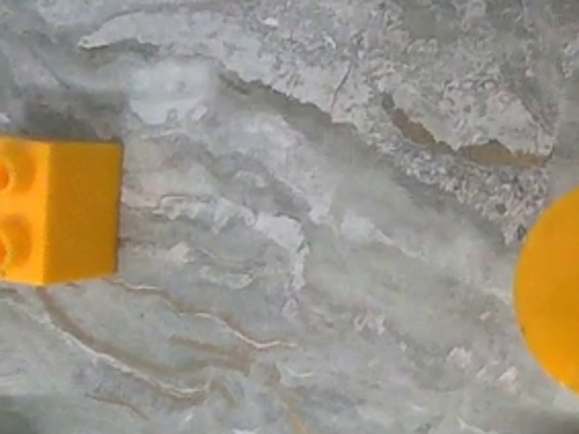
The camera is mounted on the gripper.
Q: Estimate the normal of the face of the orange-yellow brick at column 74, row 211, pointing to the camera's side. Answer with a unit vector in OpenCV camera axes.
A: [0.79, 0.12, -0.60]
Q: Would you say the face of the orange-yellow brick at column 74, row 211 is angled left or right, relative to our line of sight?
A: right
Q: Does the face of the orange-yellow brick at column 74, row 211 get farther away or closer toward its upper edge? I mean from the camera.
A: closer
